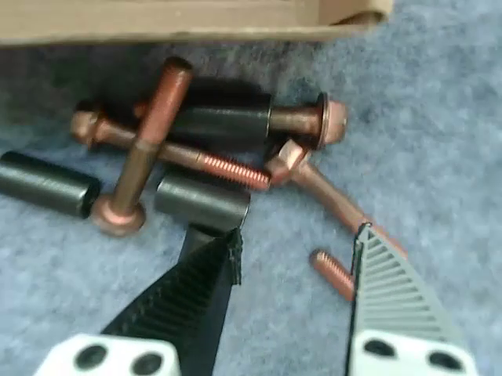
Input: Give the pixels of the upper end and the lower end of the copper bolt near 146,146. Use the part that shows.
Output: 183,60 and 108,233
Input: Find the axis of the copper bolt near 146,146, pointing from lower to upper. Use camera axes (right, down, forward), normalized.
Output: x=0.48, y=-0.74, z=-0.48
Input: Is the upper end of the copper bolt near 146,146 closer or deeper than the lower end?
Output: Closer.
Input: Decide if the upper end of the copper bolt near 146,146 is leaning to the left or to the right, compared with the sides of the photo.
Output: Right.
